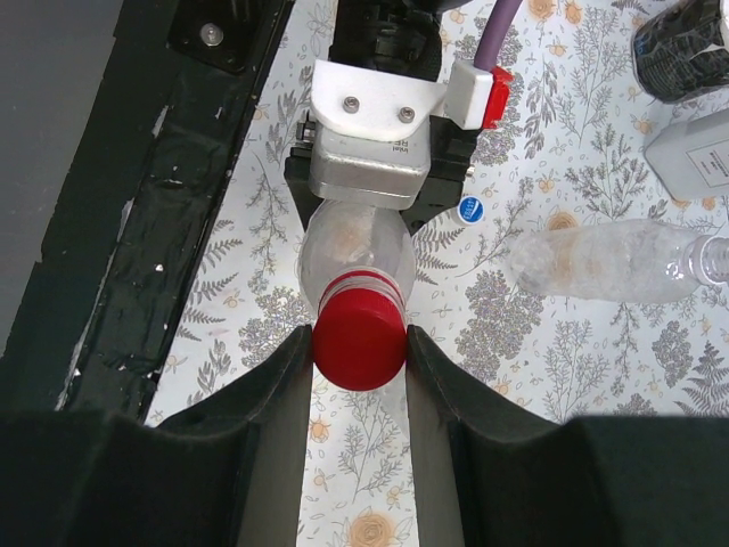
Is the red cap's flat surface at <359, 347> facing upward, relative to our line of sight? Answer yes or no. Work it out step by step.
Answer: Normal (right, down, forward): (-0.01, 0.28, -0.96)
Result: no
